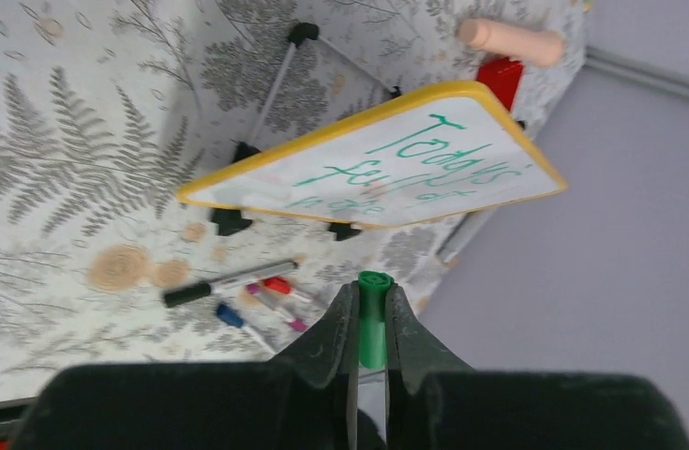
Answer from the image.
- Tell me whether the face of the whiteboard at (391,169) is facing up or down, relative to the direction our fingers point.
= down
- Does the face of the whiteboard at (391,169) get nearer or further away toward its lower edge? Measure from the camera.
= further away
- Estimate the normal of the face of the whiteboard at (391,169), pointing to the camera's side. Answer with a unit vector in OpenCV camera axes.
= (0.11, 0.98, -0.17)
